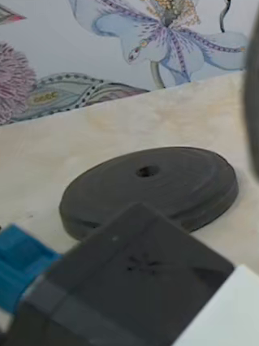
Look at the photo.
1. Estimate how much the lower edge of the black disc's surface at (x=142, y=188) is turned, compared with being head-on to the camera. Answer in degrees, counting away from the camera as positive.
-62
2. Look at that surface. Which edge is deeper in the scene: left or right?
left
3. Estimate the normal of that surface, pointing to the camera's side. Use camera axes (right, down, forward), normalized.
(-0.24, -0.86, -0.44)
